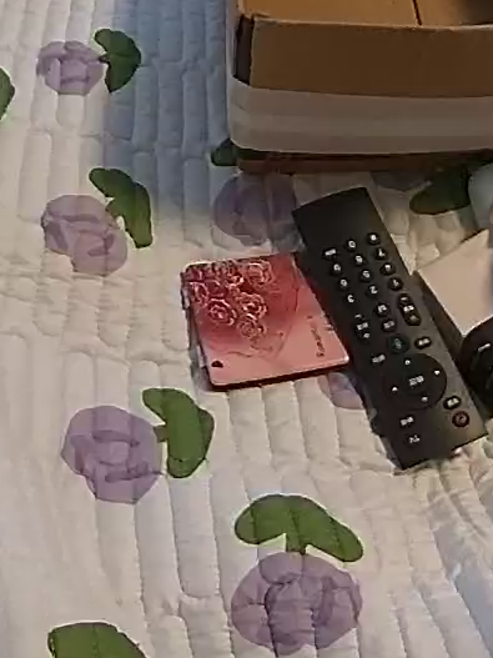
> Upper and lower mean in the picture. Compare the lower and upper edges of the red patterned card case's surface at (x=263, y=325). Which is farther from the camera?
Upper.
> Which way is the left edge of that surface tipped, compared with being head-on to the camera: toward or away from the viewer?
Toward.
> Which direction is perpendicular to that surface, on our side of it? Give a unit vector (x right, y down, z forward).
x=0.12, y=-0.51, z=-0.85
